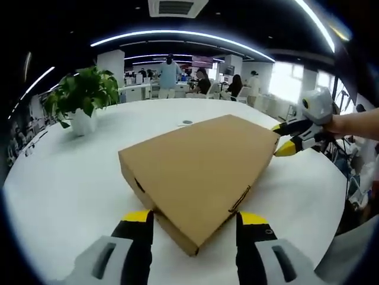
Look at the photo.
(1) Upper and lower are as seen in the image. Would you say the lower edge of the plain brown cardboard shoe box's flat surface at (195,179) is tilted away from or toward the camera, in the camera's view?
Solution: Toward the camera.
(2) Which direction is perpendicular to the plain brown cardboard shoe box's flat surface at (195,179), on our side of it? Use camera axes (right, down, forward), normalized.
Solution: x=0.06, y=-0.86, z=-0.51
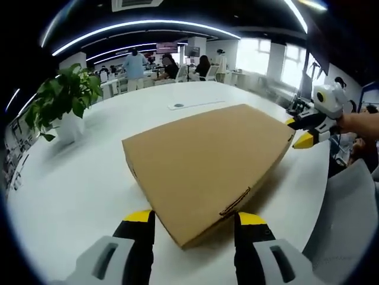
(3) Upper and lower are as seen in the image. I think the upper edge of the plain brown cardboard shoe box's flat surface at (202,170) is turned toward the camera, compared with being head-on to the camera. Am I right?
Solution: No.
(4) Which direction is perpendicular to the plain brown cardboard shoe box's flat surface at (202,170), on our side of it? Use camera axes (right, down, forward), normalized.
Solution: x=0.01, y=-0.80, z=-0.61
